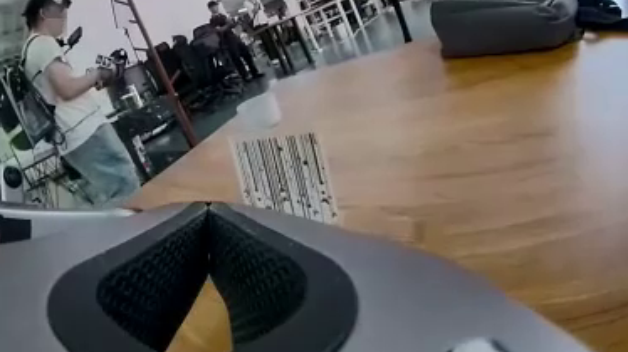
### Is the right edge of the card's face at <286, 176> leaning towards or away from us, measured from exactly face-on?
Towards us

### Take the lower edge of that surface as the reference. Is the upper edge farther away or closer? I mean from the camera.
Closer

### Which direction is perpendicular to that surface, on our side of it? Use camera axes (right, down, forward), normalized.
(-0.37, 0.38, -0.85)

